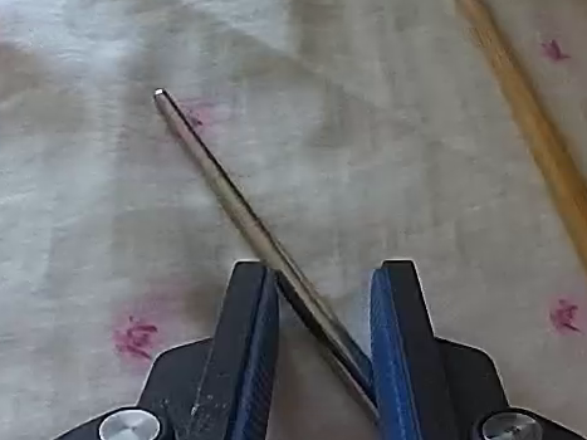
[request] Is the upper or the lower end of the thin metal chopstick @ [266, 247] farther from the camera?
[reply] The upper end
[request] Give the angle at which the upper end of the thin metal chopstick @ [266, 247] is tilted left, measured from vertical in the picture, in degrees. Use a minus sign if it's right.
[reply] 36
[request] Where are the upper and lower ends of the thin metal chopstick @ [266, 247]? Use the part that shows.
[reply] [155, 90] and [382, 401]
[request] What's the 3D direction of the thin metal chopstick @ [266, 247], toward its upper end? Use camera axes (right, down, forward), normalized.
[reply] x=-0.58, y=-0.79, z=0.21
